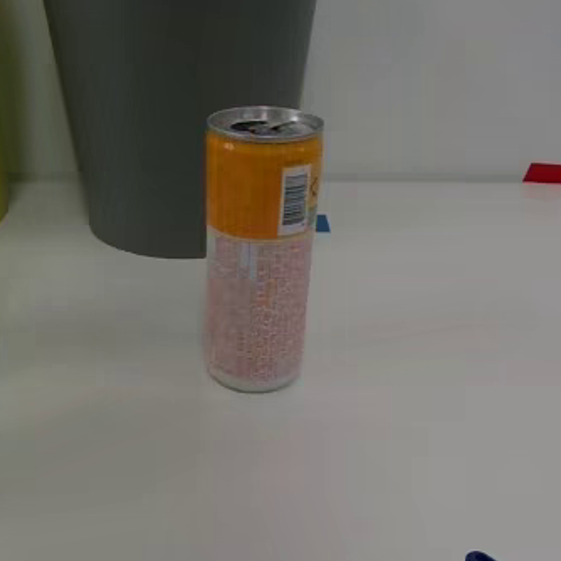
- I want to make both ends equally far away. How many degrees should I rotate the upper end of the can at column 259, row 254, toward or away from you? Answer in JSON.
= {"turn": "away", "degrees": 27}
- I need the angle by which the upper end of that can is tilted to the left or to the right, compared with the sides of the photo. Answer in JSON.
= {"direction": "right", "degrees": 4}
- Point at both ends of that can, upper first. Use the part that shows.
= column 271, row 106 and column 248, row 391
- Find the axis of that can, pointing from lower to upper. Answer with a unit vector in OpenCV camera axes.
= (0.09, -0.88, -0.47)
